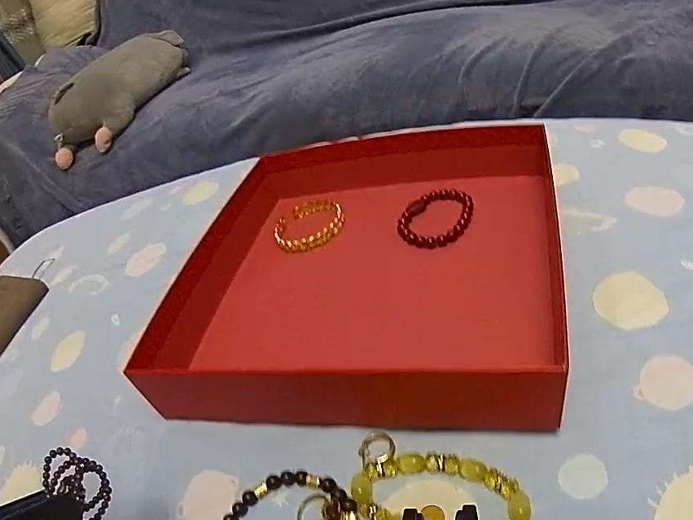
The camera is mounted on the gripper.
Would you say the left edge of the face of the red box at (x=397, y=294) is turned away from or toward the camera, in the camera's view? away
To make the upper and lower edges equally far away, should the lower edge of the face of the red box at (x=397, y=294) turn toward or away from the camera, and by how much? turn it 46° away from the camera
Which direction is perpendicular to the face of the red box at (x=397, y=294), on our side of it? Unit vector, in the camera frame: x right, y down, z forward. (-0.28, -0.75, -0.60)
